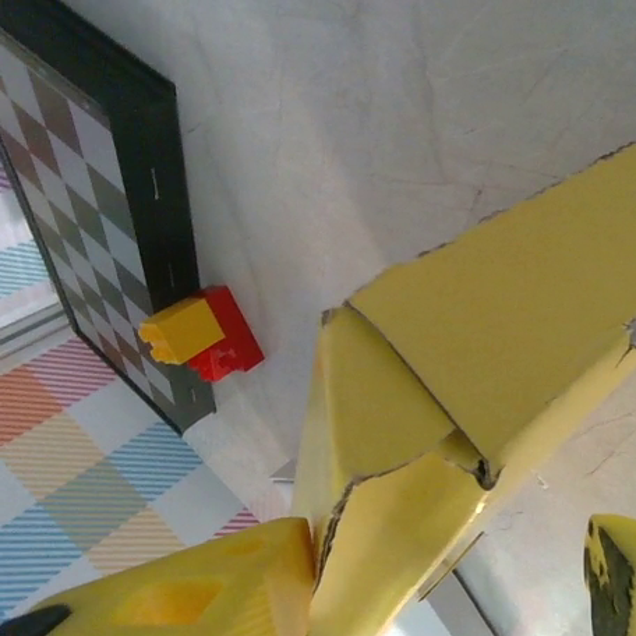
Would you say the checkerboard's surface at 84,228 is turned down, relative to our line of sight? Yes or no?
yes
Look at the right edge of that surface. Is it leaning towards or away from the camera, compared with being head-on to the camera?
towards
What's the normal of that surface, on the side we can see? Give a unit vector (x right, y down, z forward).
[-0.71, 0.50, -0.49]
